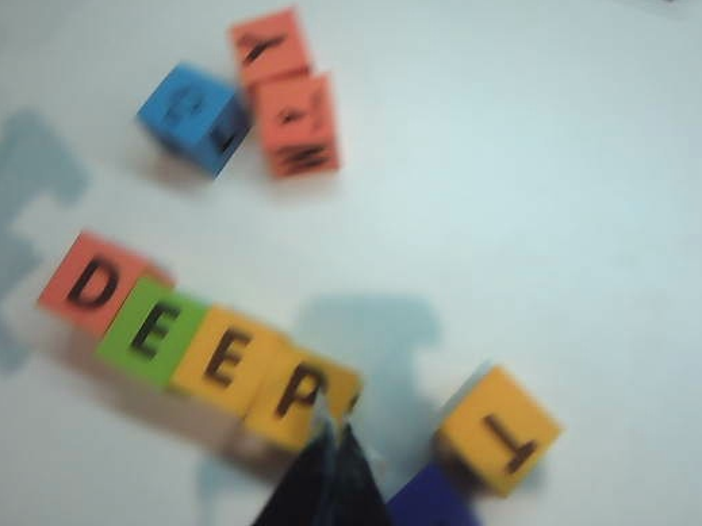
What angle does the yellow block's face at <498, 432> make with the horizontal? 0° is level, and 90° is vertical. 1 degree
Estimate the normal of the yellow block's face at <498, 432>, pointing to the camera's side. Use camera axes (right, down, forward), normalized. (-0.09, -0.28, -0.96)
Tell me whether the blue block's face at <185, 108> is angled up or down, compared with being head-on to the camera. up
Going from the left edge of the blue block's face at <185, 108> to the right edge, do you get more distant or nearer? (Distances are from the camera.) nearer
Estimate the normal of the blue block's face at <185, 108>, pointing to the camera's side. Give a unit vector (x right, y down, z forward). (-0.08, -0.25, -0.96)
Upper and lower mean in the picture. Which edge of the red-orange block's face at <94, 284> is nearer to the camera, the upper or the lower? lower
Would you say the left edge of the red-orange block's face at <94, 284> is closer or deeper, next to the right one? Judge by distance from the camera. deeper
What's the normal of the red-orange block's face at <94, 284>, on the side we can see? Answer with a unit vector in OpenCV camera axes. (-0.09, -0.27, -0.96)
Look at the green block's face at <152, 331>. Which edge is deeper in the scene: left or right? left
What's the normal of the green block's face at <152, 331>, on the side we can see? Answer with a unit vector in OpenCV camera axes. (-0.08, -0.26, -0.96)
